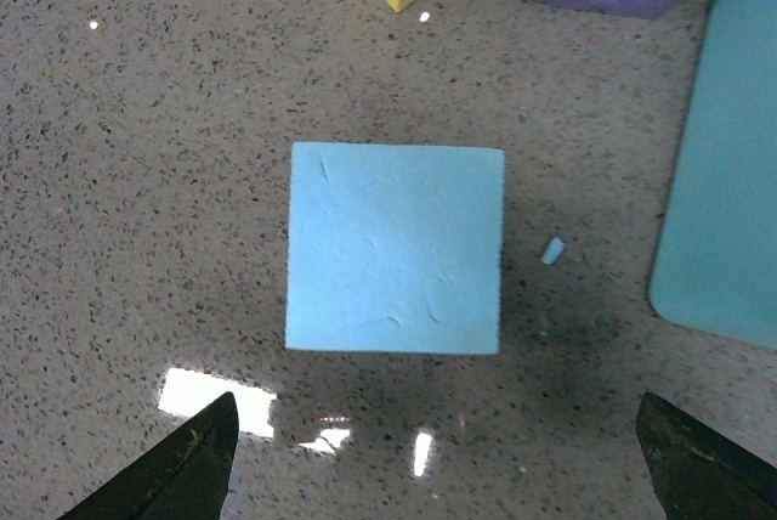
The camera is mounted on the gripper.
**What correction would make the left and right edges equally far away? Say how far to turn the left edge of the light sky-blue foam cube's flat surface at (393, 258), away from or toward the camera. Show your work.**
Normal (right, down, forward): [0.02, -0.14, -0.99]
Result: turn it away from the camera by 2°

